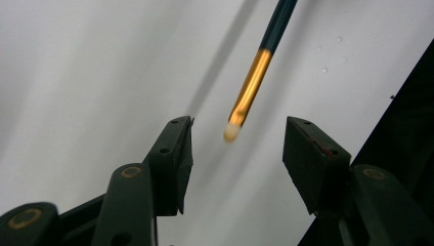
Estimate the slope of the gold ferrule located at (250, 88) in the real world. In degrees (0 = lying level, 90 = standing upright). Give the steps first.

Ends: upper (265, 49); lower (235, 125)
Axis, lower to upper (right, down, forward): x=0.34, y=-0.91, z=-0.22
Up: x=0.03, y=0.14, z=-0.99
Result: 6 deg

